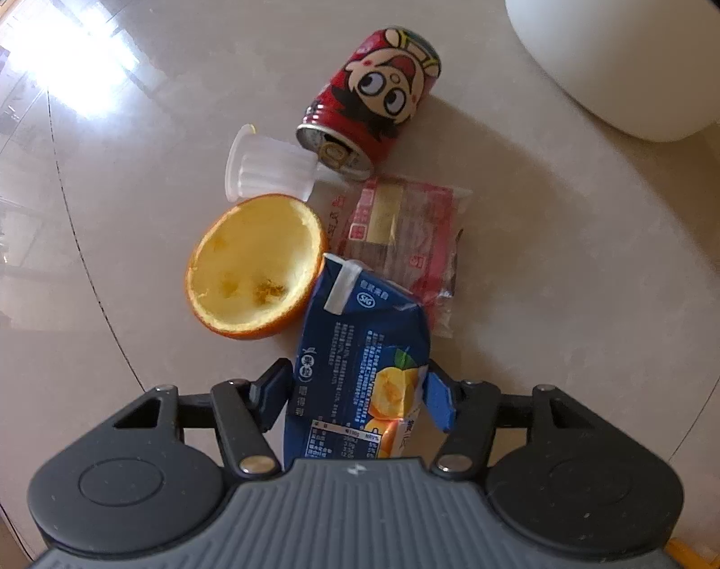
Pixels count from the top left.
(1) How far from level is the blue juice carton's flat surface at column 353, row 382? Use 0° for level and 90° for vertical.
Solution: 12 degrees
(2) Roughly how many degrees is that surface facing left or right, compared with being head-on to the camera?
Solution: 7 degrees left
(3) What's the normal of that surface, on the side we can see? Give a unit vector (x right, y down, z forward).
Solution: x=-0.09, y=0.03, z=-1.00
